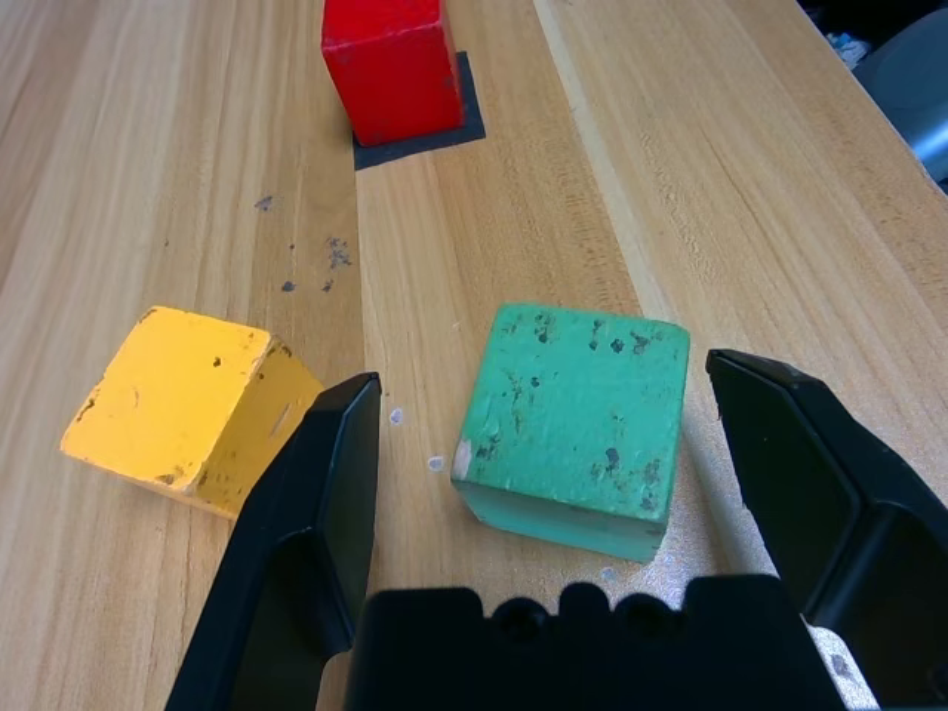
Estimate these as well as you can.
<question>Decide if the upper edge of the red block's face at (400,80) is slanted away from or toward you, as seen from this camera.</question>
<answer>toward</answer>
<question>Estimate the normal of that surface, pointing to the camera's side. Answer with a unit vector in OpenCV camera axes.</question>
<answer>(0.08, 0.86, -0.50)</answer>
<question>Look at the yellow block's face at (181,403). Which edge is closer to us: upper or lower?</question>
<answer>lower</answer>
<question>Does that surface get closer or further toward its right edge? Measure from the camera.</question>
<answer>closer</answer>
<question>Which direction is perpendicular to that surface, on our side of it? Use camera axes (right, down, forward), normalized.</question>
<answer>(-0.16, -0.47, -0.87)</answer>
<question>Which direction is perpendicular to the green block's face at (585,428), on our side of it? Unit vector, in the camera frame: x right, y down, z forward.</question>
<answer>(-0.17, -0.48, -0.86)</answer>
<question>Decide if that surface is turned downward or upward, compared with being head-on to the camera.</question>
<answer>up</answer>
